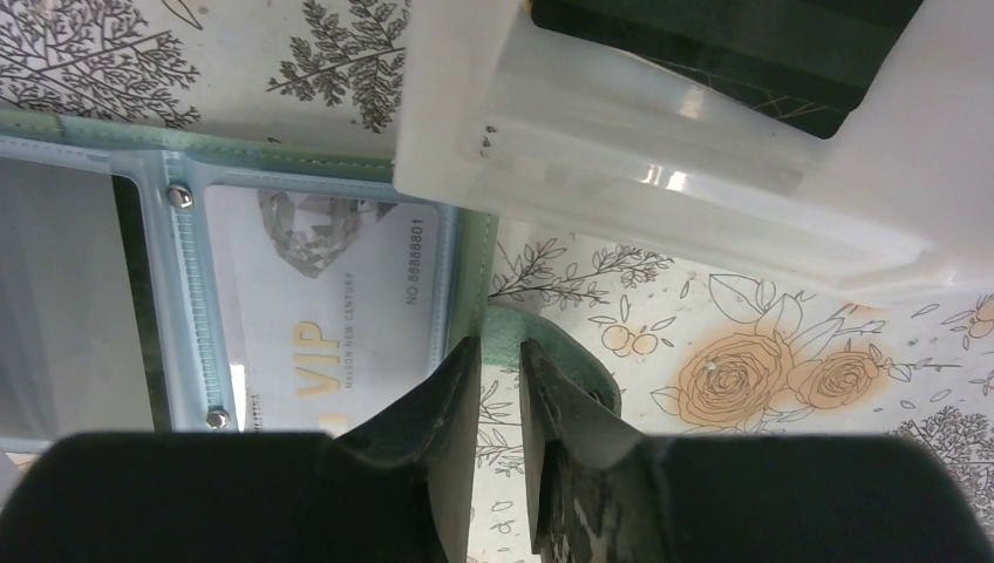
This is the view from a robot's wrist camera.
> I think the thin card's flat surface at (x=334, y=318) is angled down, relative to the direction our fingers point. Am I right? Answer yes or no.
no
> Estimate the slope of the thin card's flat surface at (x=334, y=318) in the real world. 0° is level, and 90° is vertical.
2°
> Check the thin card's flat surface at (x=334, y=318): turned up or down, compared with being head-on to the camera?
down
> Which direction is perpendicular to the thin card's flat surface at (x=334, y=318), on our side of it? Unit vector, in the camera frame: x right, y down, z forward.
(0.09, 0.46, -0.88)
